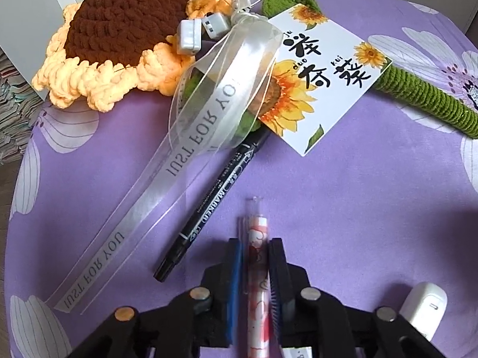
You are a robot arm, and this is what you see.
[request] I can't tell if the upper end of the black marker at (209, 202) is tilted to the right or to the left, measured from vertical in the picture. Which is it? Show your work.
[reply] Ends: upper (264, 125); lower (158, 281)
Result: right
